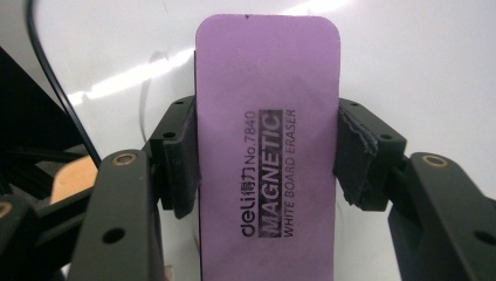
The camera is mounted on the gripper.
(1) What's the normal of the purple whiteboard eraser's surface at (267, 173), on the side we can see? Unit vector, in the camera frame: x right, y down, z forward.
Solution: (0.08, 0.12, -0.99)
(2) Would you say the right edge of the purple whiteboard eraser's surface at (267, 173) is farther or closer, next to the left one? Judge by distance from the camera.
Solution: Farther
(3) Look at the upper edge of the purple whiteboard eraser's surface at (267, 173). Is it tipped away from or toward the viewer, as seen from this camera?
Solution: Toward
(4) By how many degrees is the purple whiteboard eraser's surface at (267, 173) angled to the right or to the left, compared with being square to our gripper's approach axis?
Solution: Right by 5 deg
